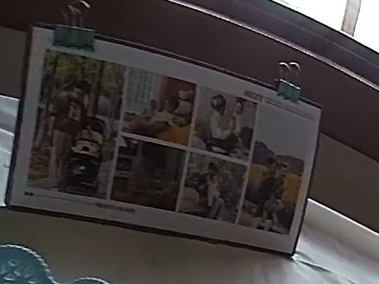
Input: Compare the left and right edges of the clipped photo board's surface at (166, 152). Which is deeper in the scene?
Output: Right
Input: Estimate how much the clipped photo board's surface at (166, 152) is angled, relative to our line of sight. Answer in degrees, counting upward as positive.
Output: -7
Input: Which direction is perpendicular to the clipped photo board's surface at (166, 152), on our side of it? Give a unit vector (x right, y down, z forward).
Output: (0.46, 0.09, -0.88)
